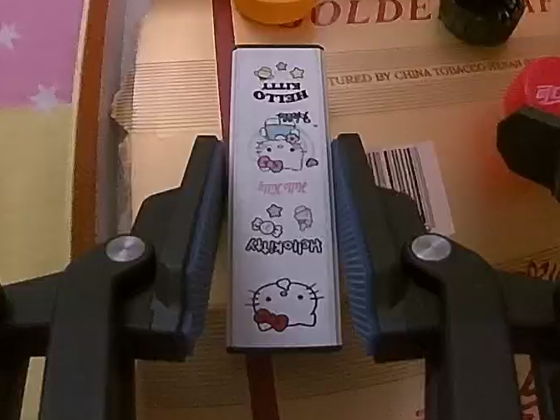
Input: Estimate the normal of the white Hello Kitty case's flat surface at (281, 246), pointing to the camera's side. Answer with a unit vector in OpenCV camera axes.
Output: [0.01, -0.17, -0.98]
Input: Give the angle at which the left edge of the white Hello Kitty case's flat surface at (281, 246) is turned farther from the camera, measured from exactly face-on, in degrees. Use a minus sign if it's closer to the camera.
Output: -1
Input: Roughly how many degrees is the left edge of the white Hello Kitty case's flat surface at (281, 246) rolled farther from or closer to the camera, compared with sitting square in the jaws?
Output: 0 deg
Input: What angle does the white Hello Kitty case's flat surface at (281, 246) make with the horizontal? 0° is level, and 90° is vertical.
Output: 8 deg
